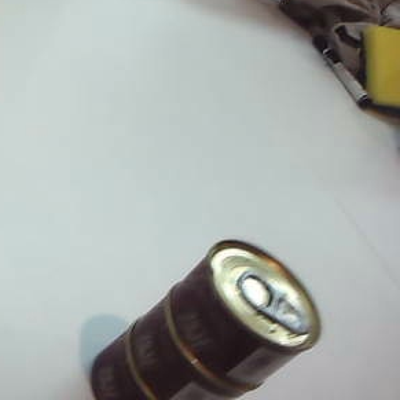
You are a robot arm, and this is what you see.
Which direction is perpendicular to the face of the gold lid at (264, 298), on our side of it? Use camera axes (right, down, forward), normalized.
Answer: (0.54, -0.65, -0.53)
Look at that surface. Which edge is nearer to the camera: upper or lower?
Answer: Lower
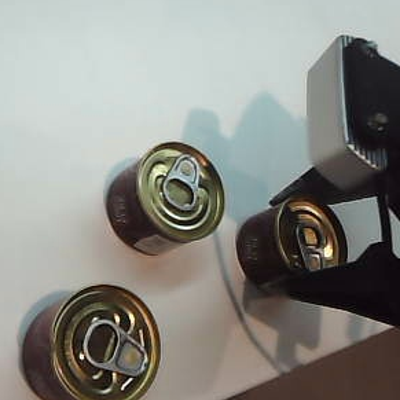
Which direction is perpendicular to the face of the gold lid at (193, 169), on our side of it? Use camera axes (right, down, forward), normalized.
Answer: (0.59, -0.33, -0.74)
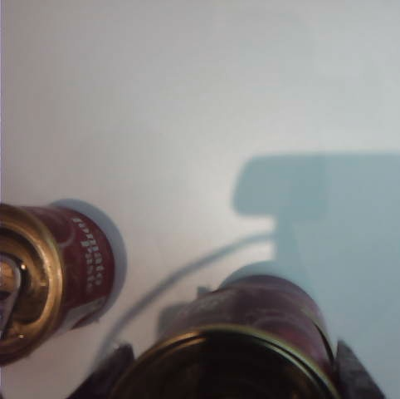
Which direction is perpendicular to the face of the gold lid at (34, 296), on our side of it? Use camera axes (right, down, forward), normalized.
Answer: (-0.25, -0.06, -0.97)
